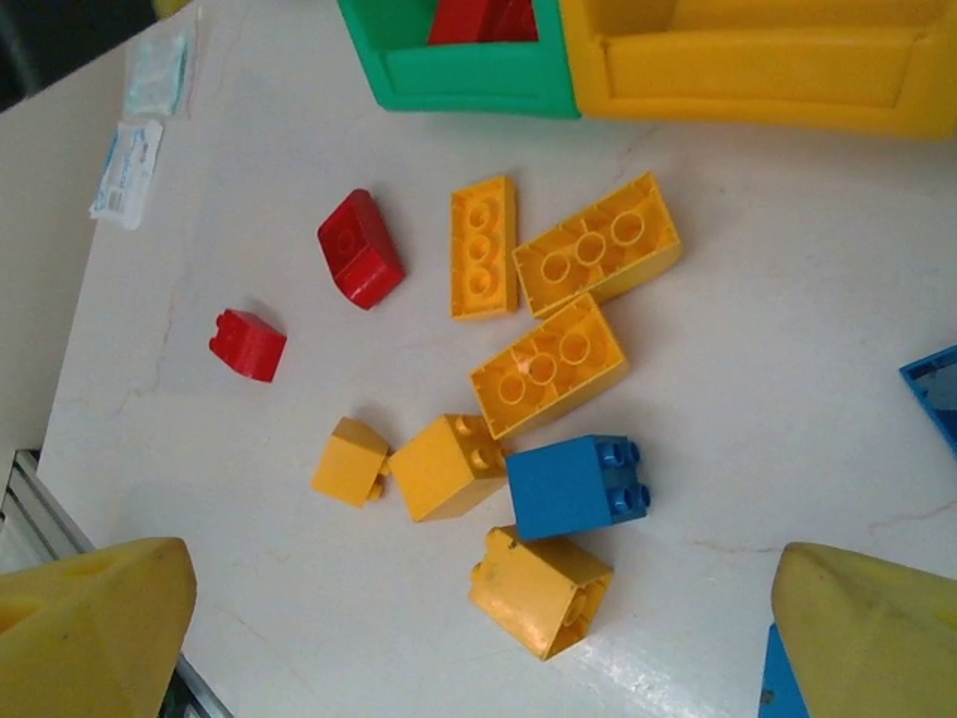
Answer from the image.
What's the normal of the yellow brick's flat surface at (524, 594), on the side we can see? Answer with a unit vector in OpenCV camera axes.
(-0.58, -0.14, -0.80)

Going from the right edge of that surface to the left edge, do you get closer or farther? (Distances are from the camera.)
Farther

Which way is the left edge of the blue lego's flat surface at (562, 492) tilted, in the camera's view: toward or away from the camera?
Away from the camera

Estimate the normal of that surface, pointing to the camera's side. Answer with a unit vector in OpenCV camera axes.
(-0.58, -0.12, -0.80)

